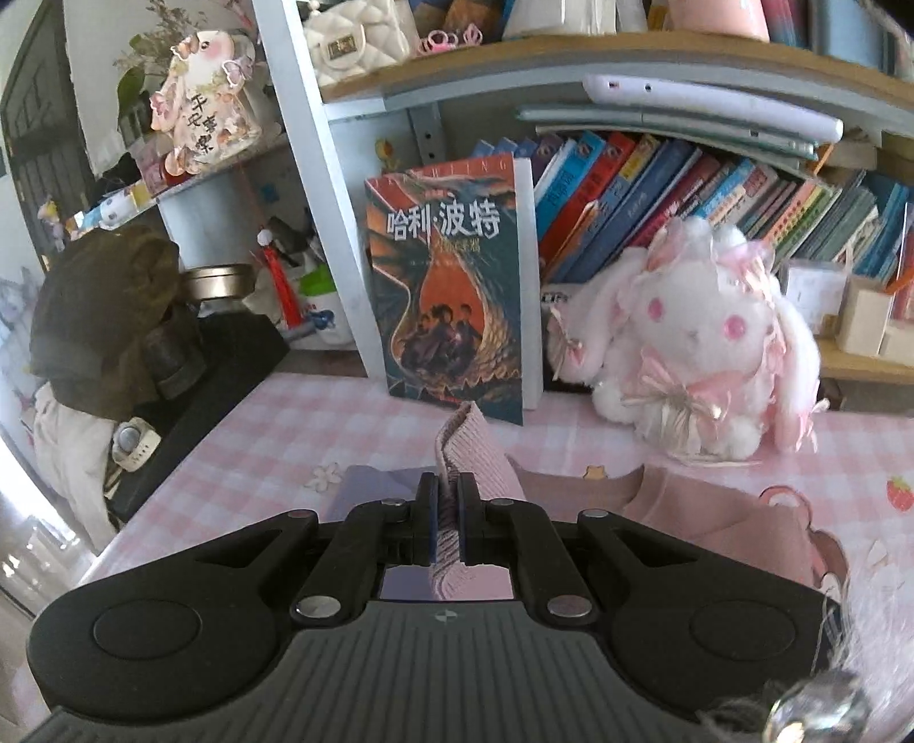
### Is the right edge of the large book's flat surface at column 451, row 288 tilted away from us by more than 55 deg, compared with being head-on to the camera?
No

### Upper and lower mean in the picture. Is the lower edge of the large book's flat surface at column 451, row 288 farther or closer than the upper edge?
Farther

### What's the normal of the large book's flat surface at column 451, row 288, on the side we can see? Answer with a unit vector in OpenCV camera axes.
[-0.58, 0.32, -0.75]

